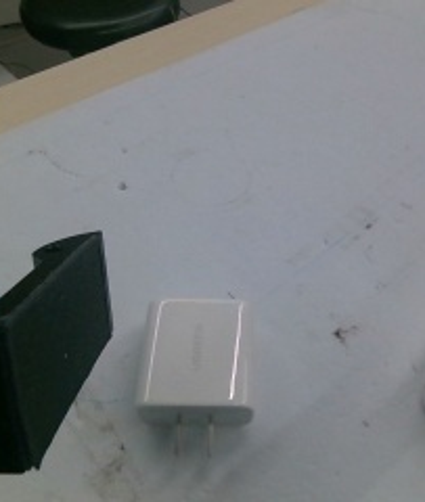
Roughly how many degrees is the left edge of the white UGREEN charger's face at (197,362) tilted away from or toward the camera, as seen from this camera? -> 3 deg away
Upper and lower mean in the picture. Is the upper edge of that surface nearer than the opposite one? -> no
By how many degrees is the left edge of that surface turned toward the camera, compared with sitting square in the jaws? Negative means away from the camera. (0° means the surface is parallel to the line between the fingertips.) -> 3
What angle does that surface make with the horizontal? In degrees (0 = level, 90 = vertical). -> 1 deg
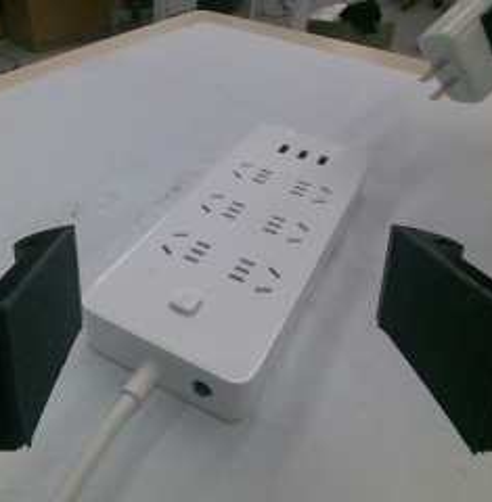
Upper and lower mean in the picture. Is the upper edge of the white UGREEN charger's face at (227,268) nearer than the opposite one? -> no
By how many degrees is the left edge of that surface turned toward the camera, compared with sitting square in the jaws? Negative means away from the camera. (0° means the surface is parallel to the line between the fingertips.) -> 2
